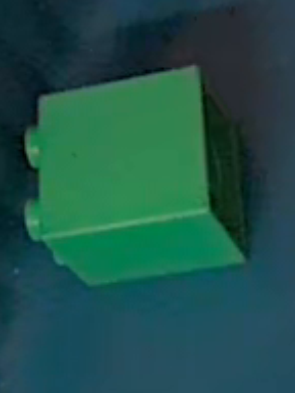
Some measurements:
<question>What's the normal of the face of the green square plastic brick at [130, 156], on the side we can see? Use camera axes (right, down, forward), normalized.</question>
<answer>[-0.30, -0.31, -0.90]</answer>
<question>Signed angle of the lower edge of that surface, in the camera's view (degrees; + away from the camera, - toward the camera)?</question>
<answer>-20</answer>
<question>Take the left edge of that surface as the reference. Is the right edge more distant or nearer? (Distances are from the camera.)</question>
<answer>nearer</answer>
